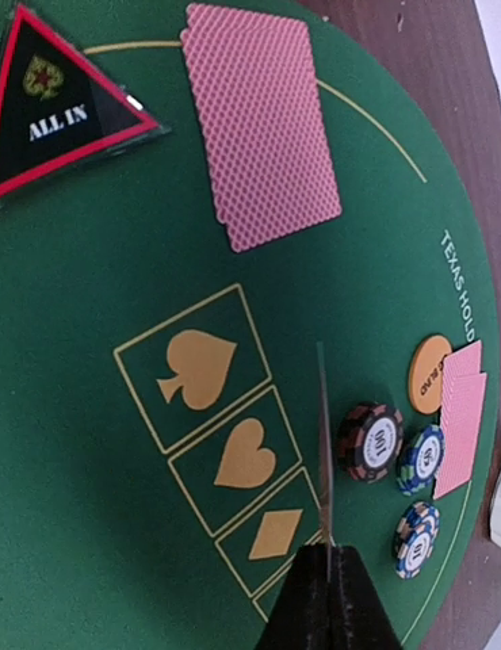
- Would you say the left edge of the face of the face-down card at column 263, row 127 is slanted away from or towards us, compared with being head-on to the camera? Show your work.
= Normal (right, down, forward): x=0.60, y=0.09, z=-0.79
Result: towards us
